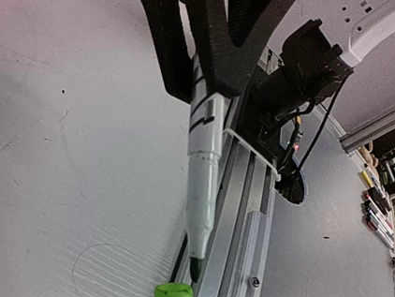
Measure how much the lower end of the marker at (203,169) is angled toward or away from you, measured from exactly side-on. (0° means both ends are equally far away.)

toward by 12°

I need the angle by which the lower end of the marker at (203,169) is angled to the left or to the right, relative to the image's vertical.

left by 3°

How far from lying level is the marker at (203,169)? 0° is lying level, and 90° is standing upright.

22°

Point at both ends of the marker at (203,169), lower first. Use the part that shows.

(196,281) and (209,57)

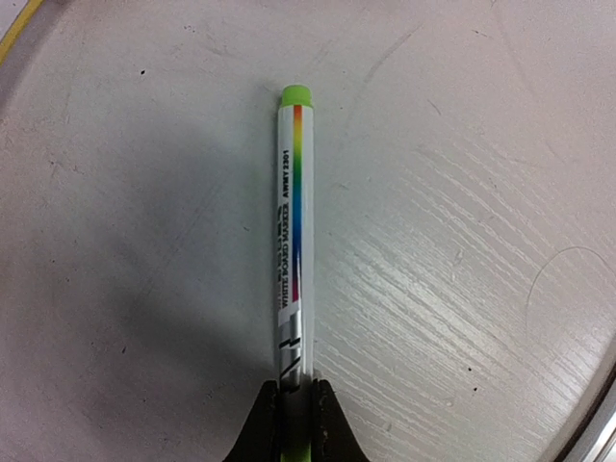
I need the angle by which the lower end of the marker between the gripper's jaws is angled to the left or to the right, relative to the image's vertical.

0°

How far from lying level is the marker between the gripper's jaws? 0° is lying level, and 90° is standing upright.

2°

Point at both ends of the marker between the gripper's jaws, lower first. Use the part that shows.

(297,461) and (295,85)

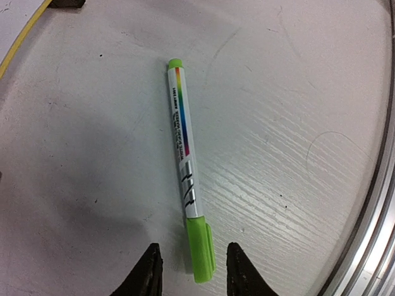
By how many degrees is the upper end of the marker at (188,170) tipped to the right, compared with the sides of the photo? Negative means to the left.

-9

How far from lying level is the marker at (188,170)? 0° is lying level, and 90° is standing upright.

1°

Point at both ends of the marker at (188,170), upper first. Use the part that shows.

(172,59) and (206,281)

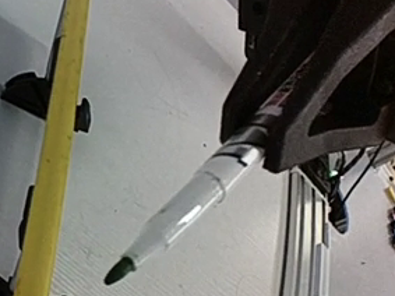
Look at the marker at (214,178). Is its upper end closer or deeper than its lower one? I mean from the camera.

deeper

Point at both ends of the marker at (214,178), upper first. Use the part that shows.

(311,62) and (108,287)

